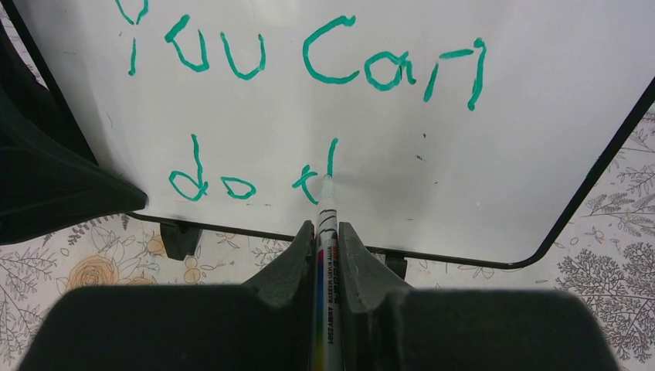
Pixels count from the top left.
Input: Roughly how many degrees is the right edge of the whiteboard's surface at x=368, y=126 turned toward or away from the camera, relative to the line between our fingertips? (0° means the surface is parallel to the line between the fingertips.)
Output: Toward by 8 deg
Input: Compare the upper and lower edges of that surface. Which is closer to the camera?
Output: Upper
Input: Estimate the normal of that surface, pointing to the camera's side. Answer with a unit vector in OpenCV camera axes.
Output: (-0.14, 0.62, -0.77)
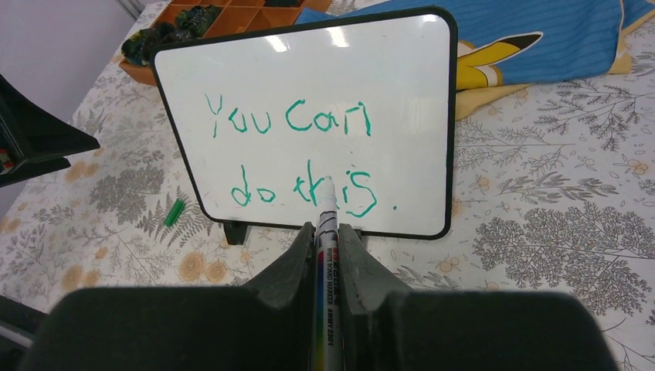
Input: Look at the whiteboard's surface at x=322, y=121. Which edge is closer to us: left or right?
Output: Right
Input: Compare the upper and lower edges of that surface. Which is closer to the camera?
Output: Upper
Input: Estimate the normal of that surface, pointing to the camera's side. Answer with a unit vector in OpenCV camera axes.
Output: (-0.30, 0.49, -0.82)
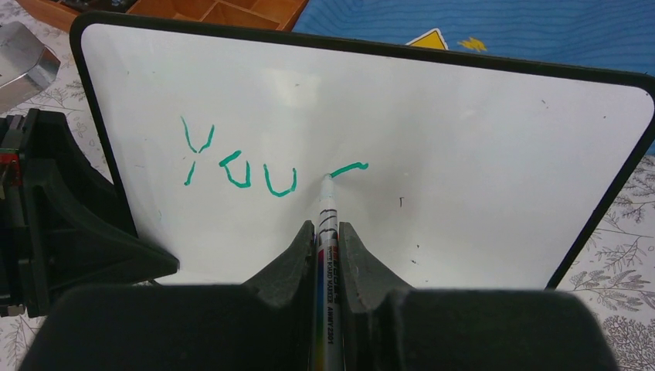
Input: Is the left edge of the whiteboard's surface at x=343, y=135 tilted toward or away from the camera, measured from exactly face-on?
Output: Away
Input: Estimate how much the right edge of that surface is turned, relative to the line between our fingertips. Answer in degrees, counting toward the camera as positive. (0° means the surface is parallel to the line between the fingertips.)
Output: 10
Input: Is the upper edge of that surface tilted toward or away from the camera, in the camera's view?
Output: Toward
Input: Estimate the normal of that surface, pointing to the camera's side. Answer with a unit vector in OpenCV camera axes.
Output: (-0.18, 0.52, -0.84)
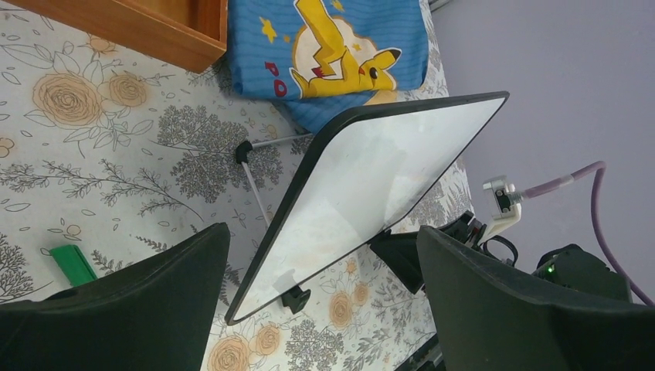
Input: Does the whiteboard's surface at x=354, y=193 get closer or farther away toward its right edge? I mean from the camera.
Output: Farther away
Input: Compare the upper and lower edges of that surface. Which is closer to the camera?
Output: Upper
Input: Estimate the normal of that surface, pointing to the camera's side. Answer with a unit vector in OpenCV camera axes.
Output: (0.64, 0.69, -0.35)
